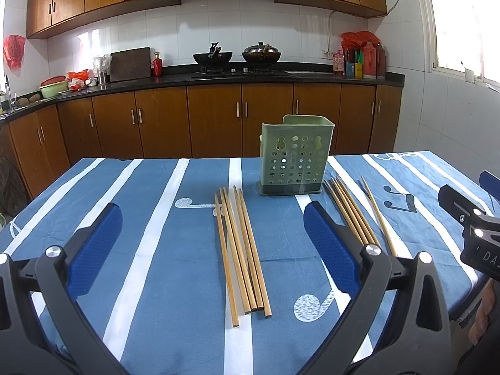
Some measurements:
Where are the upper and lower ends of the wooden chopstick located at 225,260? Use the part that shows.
215,193 and 236,326
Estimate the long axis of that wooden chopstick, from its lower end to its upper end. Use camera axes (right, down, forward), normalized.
[-0.22, -0.54, 0.81]
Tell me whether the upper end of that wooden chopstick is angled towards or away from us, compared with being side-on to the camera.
Away.
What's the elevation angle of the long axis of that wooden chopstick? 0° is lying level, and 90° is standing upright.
1 degree.
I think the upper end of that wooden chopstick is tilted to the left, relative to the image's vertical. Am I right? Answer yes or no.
Yes.
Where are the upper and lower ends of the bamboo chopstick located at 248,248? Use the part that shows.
235,185 and 260,309
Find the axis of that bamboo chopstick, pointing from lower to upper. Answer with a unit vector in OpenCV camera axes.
[-0.17, -0.52, 0.83]
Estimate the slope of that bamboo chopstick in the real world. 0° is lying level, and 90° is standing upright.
1 degree.
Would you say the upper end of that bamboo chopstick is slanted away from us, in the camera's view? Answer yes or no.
Yes.
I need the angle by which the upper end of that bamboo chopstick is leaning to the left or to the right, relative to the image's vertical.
11 degrees left.
